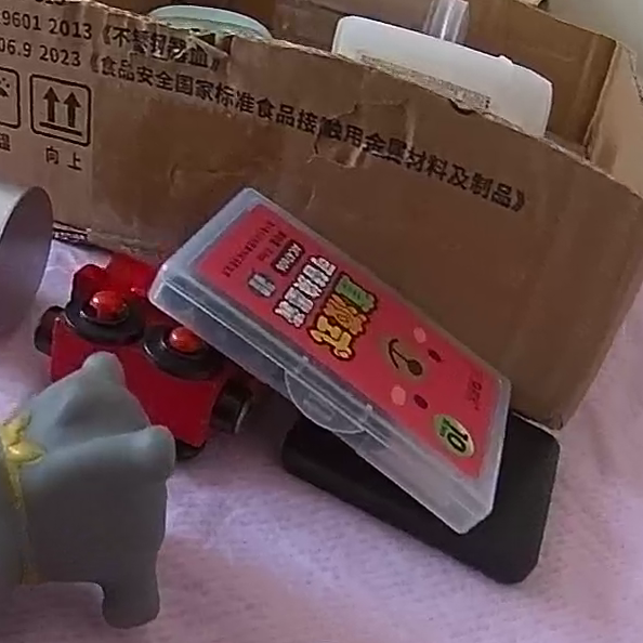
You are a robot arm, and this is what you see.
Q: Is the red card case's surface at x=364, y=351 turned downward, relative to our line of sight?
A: no
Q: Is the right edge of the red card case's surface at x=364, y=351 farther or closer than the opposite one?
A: farther
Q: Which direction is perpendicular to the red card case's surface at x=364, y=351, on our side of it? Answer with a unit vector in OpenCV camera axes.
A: x=0.52, y=-0.68, z=-0.52
